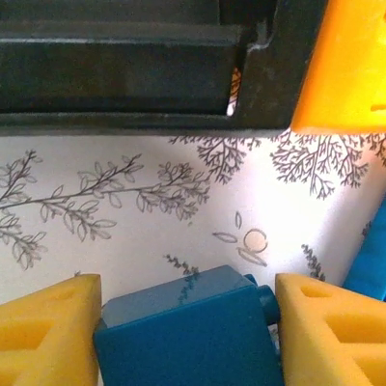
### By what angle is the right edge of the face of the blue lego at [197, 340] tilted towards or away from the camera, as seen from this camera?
away from the camera by 8 deg

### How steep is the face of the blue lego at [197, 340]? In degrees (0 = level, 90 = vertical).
1 deg

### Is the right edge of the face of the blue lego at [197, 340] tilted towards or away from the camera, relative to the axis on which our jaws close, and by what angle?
away from the camera by 6 deg

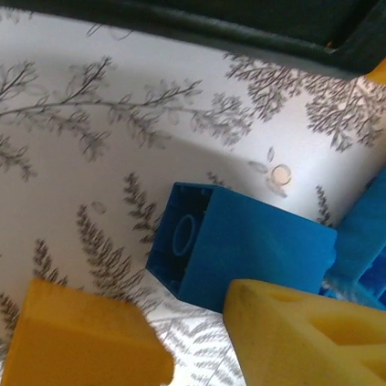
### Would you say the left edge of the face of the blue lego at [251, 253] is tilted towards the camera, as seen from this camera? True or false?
true

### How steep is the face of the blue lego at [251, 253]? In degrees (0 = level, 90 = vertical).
2 deg

